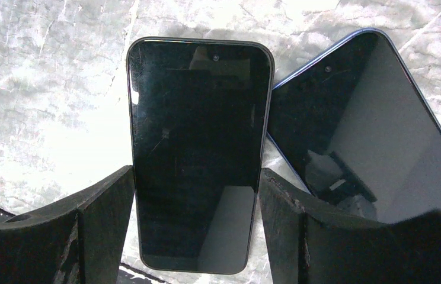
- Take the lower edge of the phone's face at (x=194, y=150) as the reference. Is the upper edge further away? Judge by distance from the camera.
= No
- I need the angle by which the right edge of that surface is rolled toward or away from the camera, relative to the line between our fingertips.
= Toward by 1 degree
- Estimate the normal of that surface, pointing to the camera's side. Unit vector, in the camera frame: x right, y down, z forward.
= (0.02, 0.36, -0.93)
